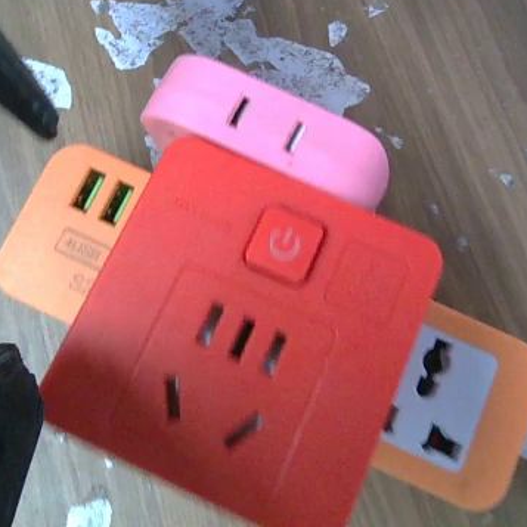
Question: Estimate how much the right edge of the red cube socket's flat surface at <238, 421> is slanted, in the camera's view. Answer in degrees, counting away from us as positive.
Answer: -4

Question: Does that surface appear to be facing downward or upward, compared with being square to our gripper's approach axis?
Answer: Up.

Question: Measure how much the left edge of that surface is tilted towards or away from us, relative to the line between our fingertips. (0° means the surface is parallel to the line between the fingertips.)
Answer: Towards by 3 deg.

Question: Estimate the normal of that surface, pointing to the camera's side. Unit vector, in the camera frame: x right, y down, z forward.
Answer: [-0.03, -0.08, -1.00]

